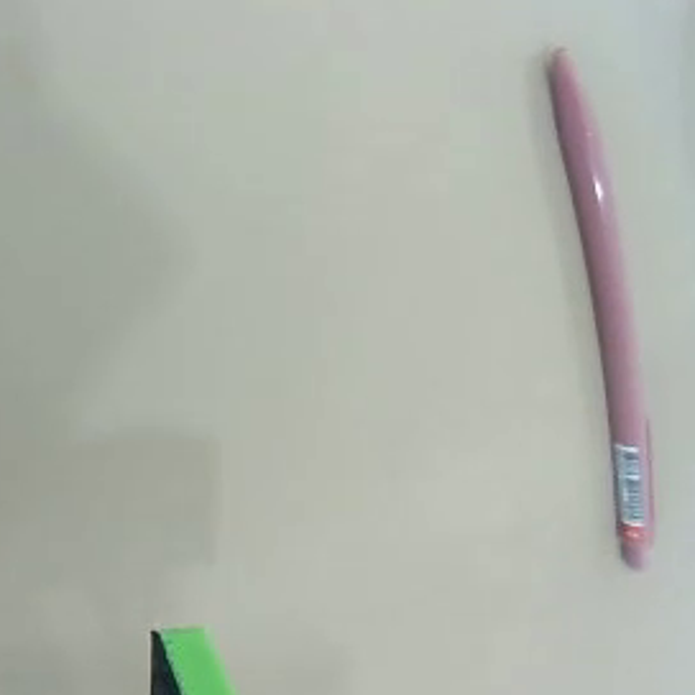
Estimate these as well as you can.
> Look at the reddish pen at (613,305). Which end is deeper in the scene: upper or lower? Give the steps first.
Ends: lower (637,566); upper (554,50)
Axis, upper to lower (right, down, forward): x=0.27, y=0.85, z=0.45
Result: Lower.
